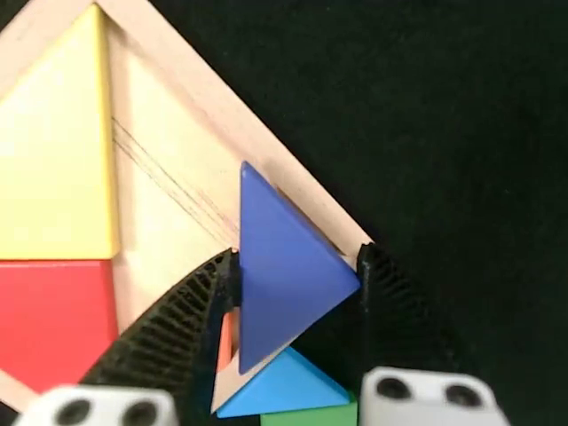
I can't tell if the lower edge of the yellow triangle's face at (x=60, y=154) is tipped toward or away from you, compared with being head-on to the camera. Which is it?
Away.

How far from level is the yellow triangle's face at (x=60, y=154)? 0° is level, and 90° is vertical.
1 degree.

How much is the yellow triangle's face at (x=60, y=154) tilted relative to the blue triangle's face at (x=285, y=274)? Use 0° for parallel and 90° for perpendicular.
12 degrees.

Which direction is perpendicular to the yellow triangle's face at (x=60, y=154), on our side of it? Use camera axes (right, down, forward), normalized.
[0.14, 0.26, -0.96]

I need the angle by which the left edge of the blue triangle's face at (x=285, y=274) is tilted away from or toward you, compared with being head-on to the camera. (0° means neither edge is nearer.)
4 degrees away.

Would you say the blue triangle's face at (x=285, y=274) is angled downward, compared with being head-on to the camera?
Yes.

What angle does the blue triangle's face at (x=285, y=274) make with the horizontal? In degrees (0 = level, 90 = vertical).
12 degrees.

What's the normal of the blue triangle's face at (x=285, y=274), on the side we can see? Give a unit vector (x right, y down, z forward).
[-0.06, 0.24, -0.97]

